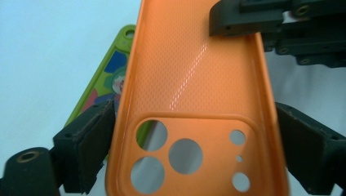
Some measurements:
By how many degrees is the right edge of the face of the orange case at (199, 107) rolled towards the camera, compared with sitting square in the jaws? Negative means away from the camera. 1
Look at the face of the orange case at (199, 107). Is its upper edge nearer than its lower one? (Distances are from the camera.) No.
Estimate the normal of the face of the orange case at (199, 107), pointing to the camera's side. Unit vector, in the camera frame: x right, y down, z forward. x=-0.01, y=-0.36, z=-0.93
